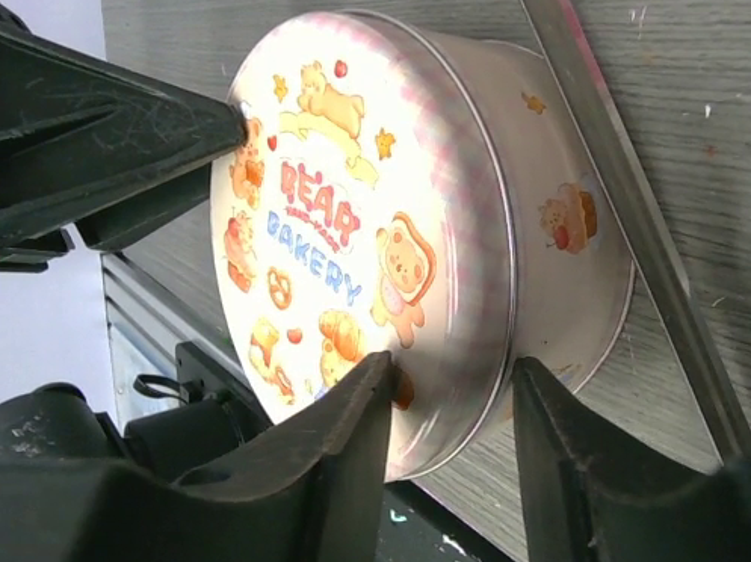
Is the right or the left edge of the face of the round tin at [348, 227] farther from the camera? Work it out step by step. Normal (right, down, forward): [-0.79, 0.11, -0.60]
Result: left
